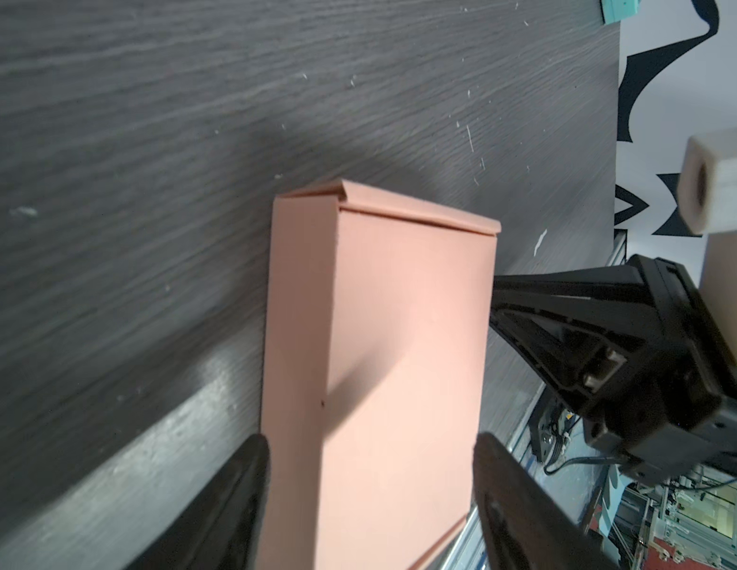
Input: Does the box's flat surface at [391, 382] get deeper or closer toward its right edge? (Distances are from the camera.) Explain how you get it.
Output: Normal (right, down, forward): (0.68, 0.15, -0.72)
Result: deeper
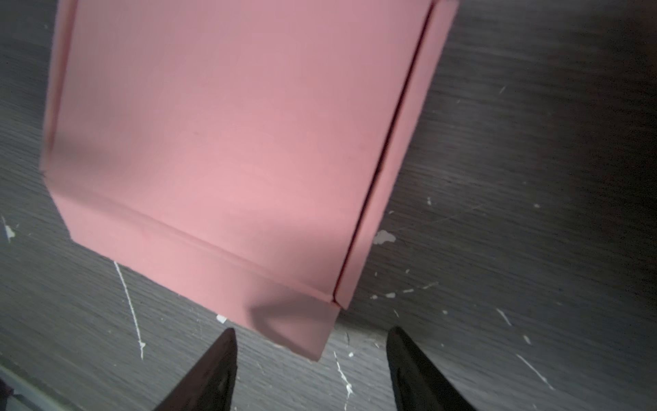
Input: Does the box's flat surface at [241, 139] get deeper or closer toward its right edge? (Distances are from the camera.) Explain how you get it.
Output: Normal (right, down, forward): (-0.14, 0.08, -0.99)
Result: closer
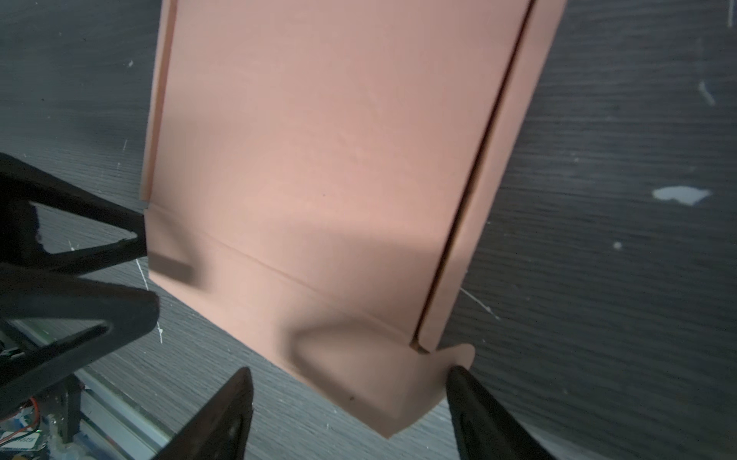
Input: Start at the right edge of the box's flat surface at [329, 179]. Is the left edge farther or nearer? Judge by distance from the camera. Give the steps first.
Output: Normal (right, down, forward): (-0.34, 0.06, -0.94)
Result: farther
